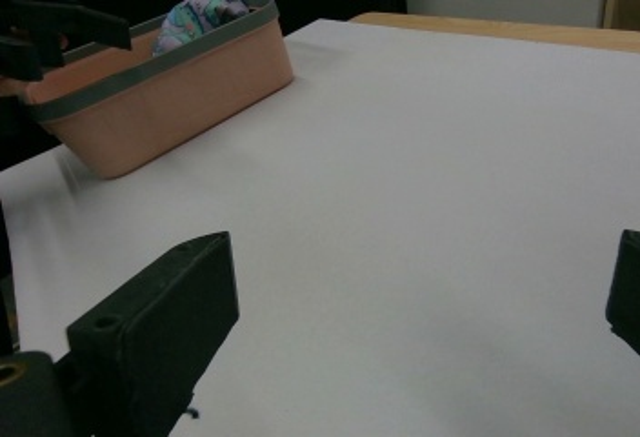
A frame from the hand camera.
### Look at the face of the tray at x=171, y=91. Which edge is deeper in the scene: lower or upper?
Lower.

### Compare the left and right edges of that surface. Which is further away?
Right.

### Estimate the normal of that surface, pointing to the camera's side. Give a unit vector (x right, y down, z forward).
(0.56, 0.45, -0.69)

